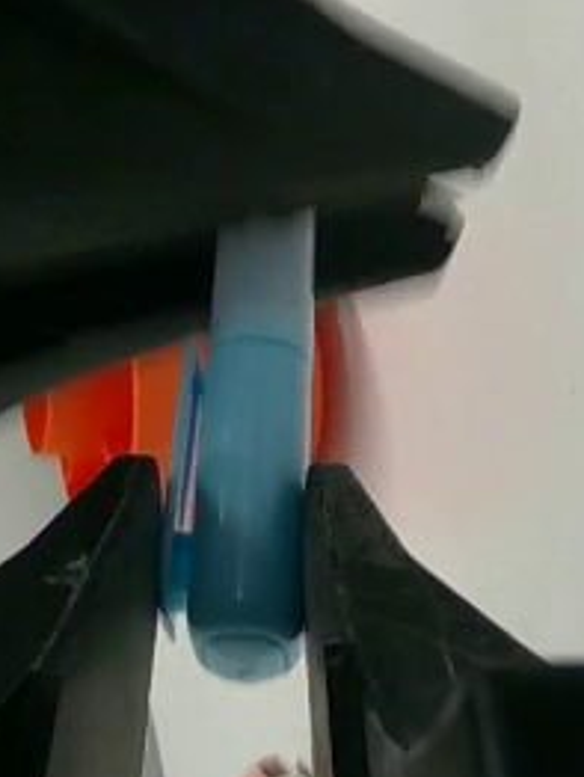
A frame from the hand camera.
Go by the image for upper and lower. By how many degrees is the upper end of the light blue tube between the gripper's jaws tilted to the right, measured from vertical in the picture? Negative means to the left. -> 4
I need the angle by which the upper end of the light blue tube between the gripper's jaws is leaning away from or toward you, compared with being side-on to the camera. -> Away by 30°.
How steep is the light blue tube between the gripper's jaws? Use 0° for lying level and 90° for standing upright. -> 16°.
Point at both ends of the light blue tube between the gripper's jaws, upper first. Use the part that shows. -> column 269, row 212 and column 235, row 680
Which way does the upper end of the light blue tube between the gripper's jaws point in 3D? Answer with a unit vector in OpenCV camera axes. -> (0.05, -0.85, 0.52)
